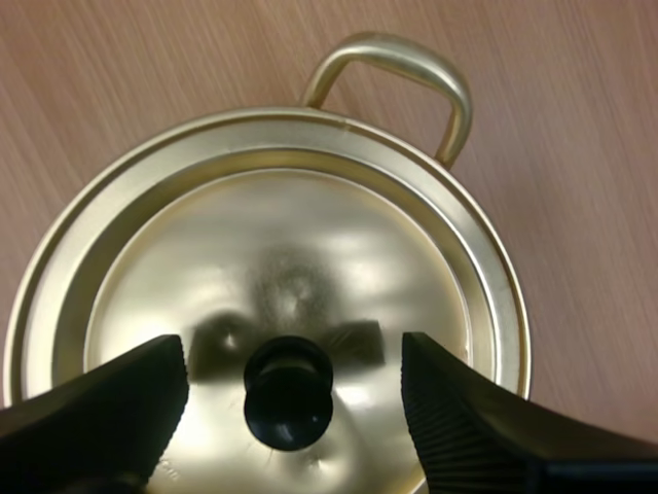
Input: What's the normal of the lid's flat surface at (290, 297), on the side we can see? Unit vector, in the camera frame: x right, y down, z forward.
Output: [0.06, 0.02, -1.00]
